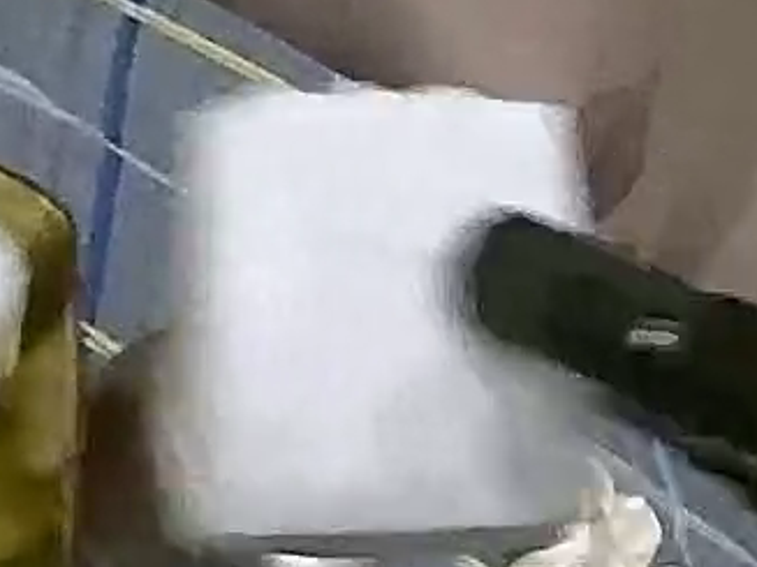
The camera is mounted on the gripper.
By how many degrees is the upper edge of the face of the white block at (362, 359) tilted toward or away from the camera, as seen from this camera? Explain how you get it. Normal (right, down, forward): [0.25, -0.19, -0.95]
Result: 8 degrees away
